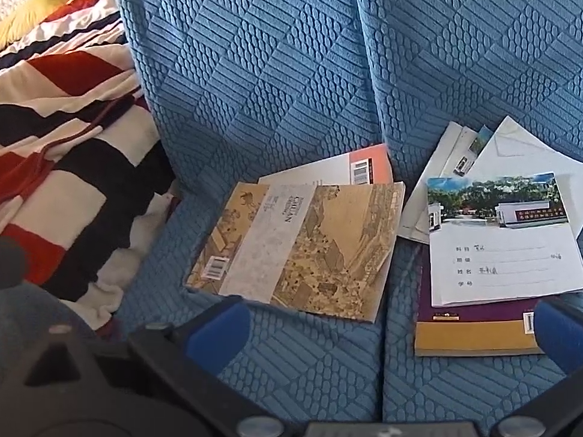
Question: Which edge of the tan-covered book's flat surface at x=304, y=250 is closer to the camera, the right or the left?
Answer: Right

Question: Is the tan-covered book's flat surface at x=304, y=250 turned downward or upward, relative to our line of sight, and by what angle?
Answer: 39° up

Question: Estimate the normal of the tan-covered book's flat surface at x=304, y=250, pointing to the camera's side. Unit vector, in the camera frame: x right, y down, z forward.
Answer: x=-0.37, y=-0.64, z=-0.67

